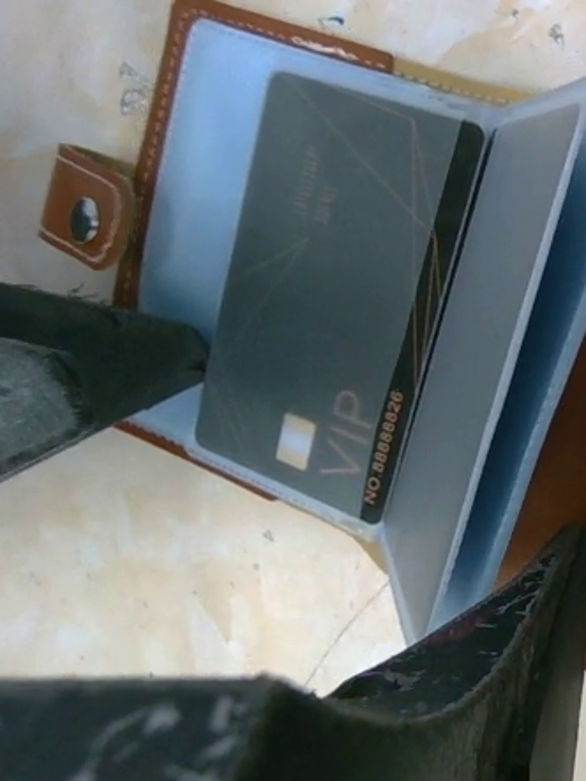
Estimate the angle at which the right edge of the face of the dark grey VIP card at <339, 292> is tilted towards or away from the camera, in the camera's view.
37° towards

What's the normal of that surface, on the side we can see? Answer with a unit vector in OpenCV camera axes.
[-0.64, 0.04, -0.76]

